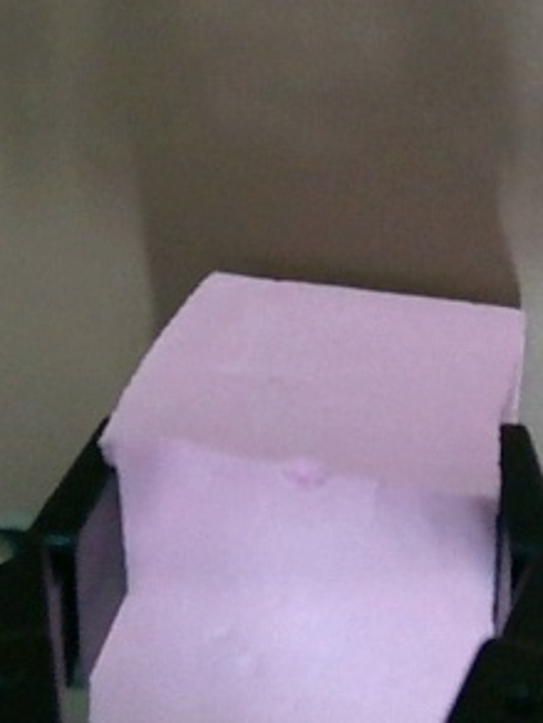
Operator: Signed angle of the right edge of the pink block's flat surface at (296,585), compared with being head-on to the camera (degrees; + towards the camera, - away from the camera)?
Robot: 15
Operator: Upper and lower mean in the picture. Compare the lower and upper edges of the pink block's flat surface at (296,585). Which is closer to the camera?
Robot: Upper
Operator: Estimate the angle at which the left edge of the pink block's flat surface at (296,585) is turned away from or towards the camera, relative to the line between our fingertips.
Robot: 8° away
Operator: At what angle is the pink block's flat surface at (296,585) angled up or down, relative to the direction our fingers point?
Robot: 7° down
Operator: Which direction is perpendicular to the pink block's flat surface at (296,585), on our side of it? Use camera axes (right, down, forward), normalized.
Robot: [-0.24, 0.42, -0.88]
